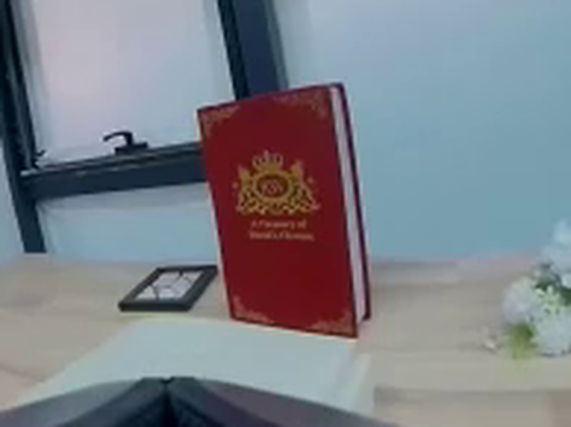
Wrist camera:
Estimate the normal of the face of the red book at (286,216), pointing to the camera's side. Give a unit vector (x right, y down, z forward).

(-0.48, 0.25, -0.84)

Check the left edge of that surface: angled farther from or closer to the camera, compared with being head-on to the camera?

farther from the camera

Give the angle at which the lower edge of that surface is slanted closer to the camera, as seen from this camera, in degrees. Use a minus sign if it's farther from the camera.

-17

